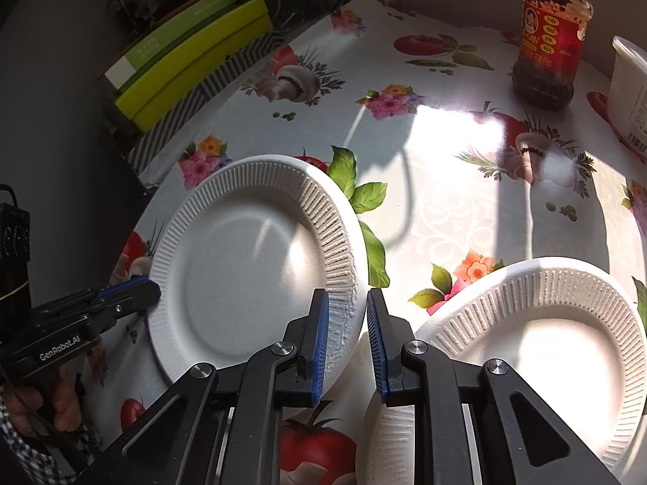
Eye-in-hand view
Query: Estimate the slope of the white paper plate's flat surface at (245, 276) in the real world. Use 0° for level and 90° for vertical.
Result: 6°
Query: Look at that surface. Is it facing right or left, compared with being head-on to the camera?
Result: left
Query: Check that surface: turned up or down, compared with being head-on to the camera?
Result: up
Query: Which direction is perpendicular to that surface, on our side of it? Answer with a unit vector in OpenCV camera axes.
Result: [-0.36, -0.32, -0.88]
